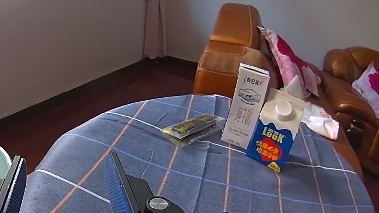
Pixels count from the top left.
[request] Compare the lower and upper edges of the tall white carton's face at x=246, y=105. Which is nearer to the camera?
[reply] upper
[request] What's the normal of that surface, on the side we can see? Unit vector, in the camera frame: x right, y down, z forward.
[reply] (-0.29, 0.35, -0.89)
